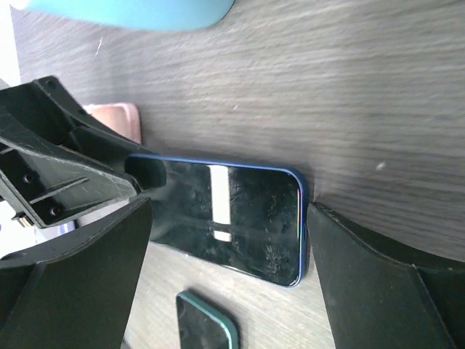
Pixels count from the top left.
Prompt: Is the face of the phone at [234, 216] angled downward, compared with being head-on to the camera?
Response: yes

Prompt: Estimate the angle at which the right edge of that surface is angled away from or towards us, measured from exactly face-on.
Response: 40 deg towards us

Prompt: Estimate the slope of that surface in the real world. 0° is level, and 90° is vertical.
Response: 8 deg

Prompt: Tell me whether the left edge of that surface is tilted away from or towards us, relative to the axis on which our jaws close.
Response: away from us

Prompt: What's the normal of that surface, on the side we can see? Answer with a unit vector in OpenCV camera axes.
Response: x=-0.61, y=0.23, z=-0.76

